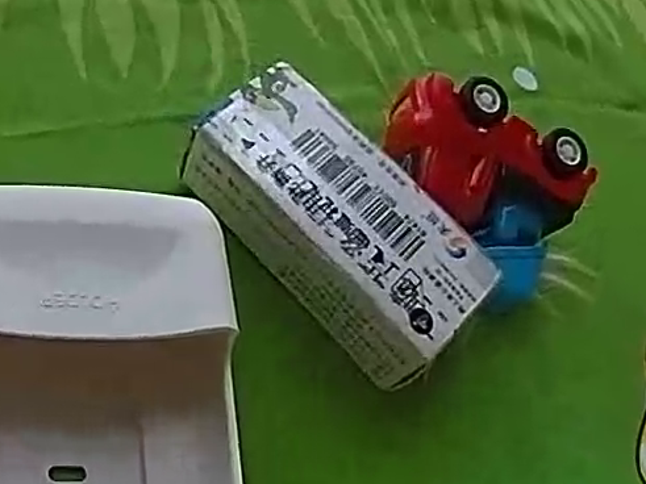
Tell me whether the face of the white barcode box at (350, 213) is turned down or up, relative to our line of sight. Up
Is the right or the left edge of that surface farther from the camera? The right edge
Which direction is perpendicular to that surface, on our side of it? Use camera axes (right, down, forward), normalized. x=0.35, y=-0.44, z=-0.83
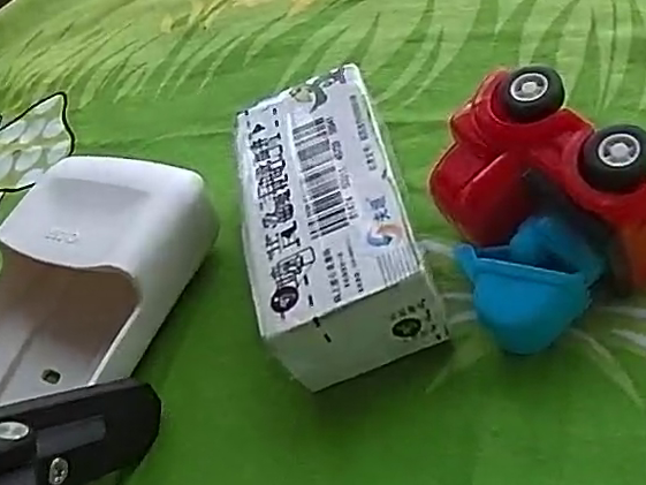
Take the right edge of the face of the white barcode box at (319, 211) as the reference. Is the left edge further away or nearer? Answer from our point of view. Further away
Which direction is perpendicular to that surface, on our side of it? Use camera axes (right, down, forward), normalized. x=-0.36, y=-0.60, z=-0.72
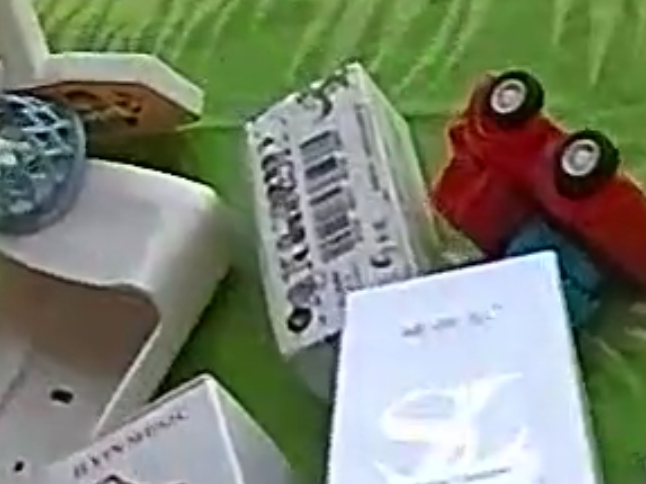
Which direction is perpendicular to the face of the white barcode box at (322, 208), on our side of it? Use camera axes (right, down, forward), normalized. x=-0.47, y=-0.55, z=-0.69
